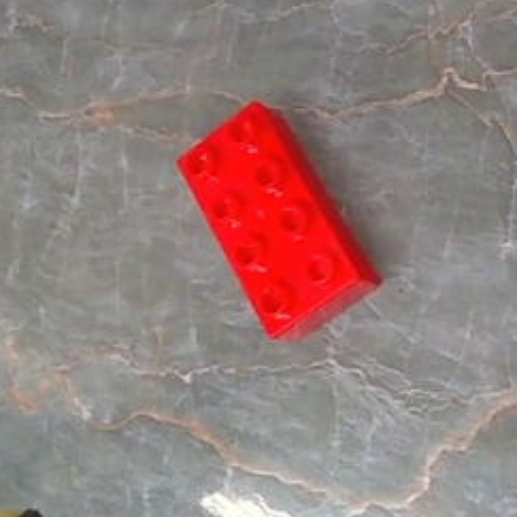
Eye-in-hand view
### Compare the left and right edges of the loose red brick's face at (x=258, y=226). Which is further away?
left

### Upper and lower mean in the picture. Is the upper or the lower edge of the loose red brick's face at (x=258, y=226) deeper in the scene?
upper

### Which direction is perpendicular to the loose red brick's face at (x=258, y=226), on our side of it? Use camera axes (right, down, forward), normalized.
(-0.44, -0.14, -0.89)

